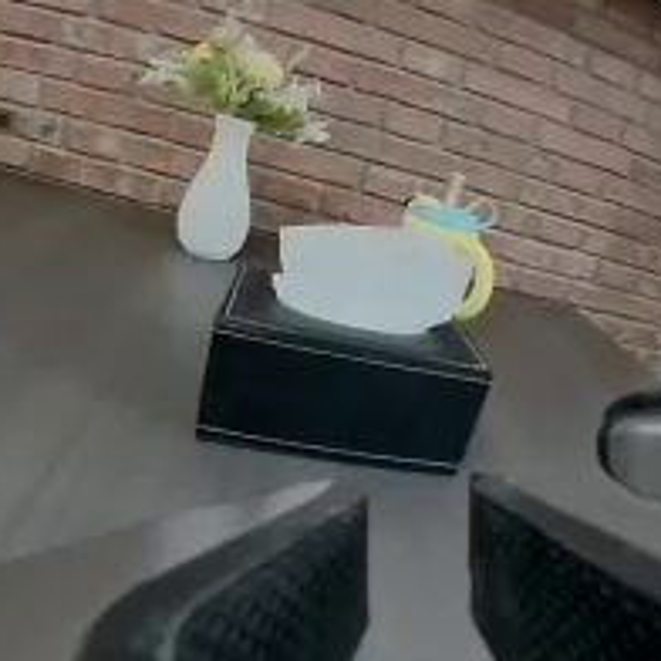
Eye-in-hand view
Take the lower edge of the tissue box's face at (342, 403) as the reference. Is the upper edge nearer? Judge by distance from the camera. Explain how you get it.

Normal (right, down, forward): [0.05, 0.39, -0.92]
Result: Yes

